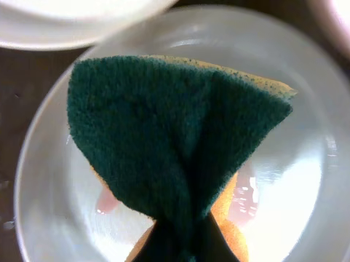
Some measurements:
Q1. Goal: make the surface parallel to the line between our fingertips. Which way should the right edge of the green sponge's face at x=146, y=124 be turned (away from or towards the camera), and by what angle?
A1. Turn it towards the camera by 1 degree

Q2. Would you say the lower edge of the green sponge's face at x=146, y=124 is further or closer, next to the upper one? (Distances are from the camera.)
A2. Further

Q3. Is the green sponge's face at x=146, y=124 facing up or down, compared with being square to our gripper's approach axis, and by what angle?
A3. Up by 14 degrees

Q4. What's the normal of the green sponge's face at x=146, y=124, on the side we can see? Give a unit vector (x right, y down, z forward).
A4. (-0.05, 0.21, -0.98)

